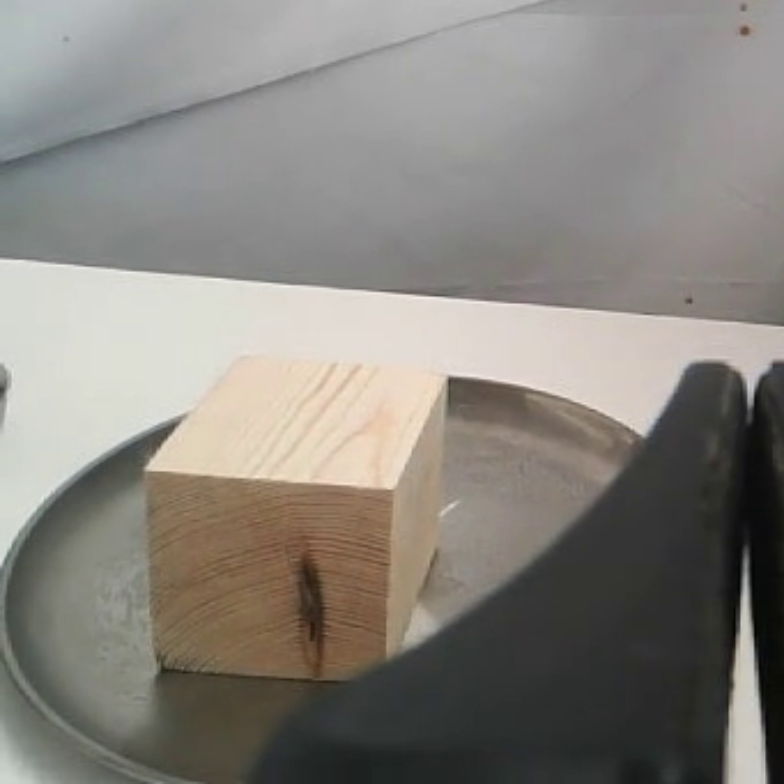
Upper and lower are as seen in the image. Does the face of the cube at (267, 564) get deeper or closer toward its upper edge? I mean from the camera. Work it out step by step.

Normal (right, down, forward): (-0.18, 0.50, -0.85)
Result: closer

